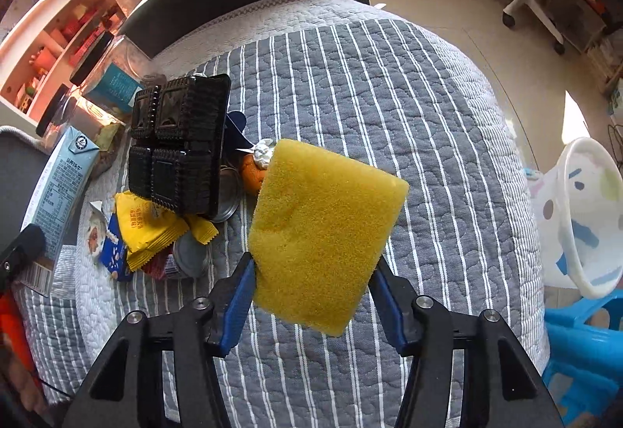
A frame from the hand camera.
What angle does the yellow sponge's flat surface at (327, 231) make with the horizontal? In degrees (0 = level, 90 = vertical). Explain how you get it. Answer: Normal (right, down, forward): x=-0.28, y=0.17, z=-0.95
Up: x=-0.19, y=-0.20, z=-0.96
Result: 22°.
